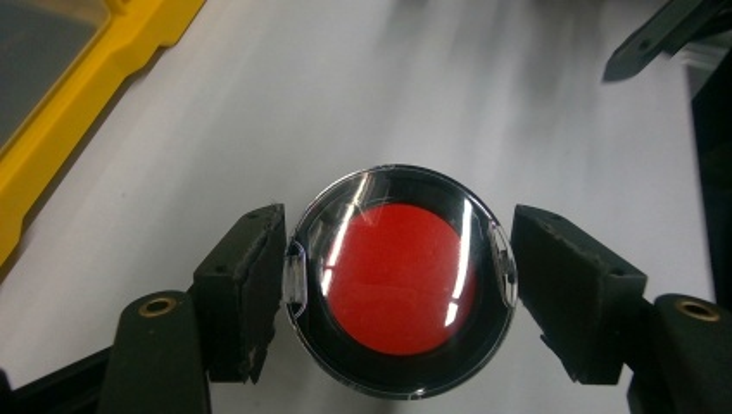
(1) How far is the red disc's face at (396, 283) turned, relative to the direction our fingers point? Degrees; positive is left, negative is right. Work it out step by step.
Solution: Normal (right, down, forward): (0.01, -0.34, -0.94)
Fingers: (0.00, -0.30, 0.95)
Result: -1
